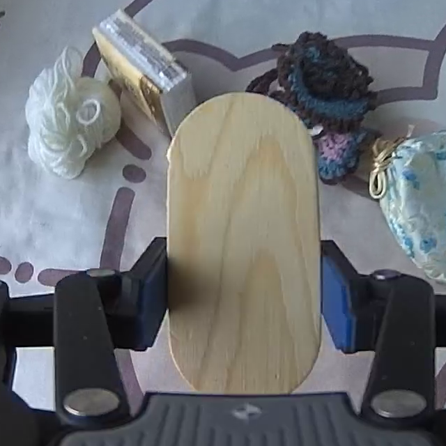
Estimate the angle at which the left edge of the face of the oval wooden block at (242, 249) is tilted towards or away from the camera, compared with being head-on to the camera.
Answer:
1 degree away
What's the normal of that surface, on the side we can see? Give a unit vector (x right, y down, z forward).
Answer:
[-0.06, -0.03, -1.00]
